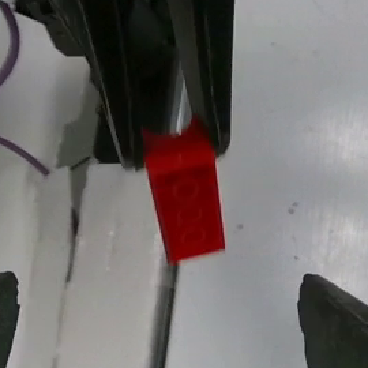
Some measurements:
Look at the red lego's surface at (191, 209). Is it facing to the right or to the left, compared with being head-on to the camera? Right
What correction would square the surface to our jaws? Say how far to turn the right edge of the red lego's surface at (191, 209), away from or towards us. Turn it 11 degrees towards us
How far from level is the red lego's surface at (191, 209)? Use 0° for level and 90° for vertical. 70 degrees
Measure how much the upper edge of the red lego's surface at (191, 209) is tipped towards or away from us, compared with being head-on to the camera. 42 degrees towards
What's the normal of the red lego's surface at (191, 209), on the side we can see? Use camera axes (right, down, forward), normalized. x=0.19, y=0.62, z=-0.76
